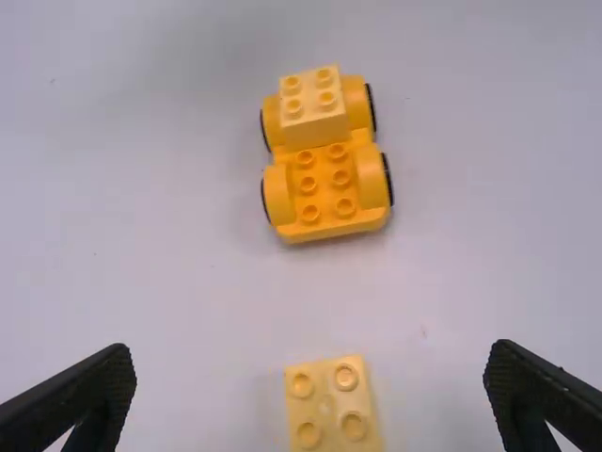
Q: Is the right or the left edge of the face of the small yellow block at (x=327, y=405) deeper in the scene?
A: left
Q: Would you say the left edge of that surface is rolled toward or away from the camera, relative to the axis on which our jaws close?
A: away
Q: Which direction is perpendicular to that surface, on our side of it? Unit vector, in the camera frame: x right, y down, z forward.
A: x=-0.23, y=-0.42, z=-0.88
